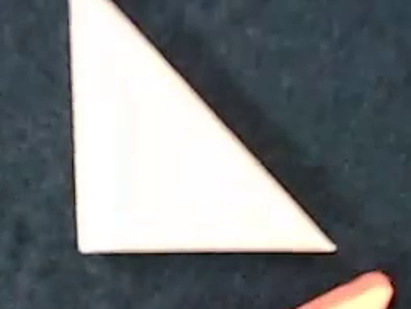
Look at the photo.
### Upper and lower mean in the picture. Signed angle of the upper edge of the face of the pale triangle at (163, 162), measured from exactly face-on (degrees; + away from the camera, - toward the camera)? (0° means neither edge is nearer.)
-7

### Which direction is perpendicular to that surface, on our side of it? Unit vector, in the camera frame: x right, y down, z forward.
(0.01, 0.11, -0.99)

